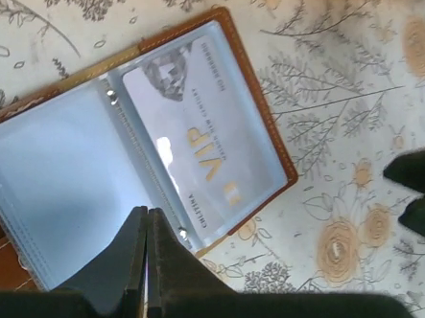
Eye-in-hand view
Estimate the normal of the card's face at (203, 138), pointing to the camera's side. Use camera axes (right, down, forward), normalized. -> (0.60, -0.03, -0.80)
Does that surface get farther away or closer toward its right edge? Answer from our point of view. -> farther away
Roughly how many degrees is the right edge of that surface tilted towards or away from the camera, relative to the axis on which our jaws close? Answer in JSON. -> {"direction": "away", "degrees": 29}
